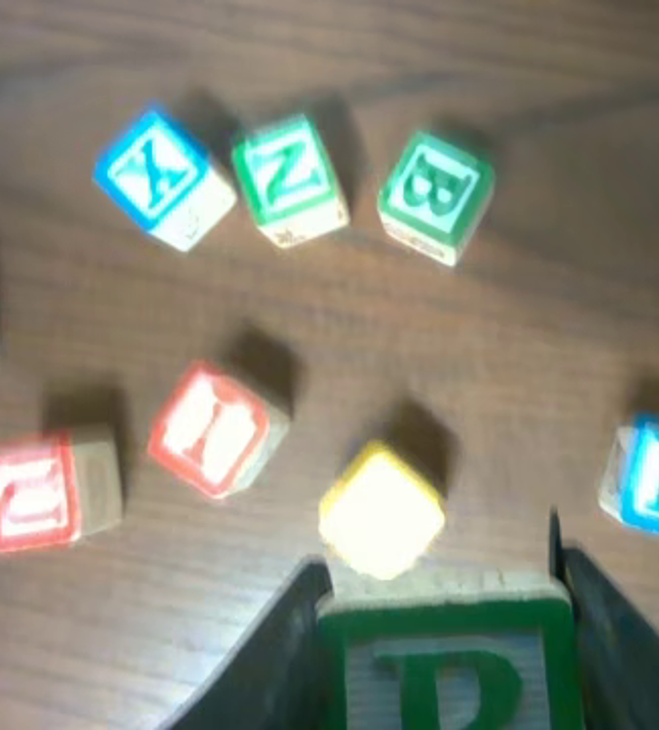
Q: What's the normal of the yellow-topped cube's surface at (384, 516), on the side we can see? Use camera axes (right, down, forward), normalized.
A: (-0.19, -0.04, -0.98)
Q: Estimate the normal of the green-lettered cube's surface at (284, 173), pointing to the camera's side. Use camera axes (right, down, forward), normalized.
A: (-0.18, -0.06, -0.98)
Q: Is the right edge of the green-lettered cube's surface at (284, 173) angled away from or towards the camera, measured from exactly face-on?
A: Towards
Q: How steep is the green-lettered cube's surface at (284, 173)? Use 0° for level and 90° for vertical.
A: 0°
